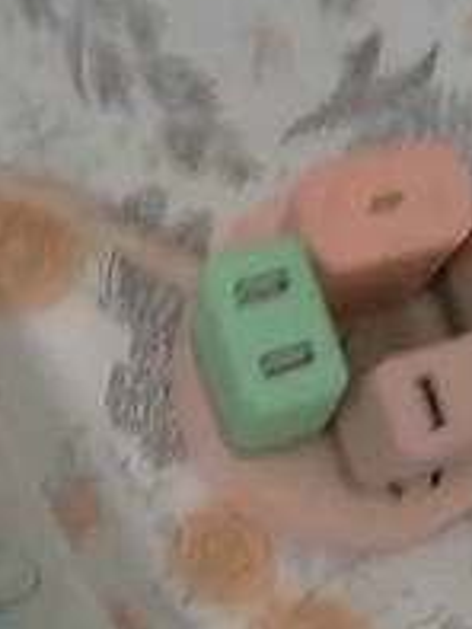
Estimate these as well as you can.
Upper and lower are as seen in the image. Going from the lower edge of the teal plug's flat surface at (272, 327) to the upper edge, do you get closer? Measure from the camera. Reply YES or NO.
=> NO
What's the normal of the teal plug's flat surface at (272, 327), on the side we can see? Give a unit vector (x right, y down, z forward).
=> x=0.09, y=-0.32, z=-0.94
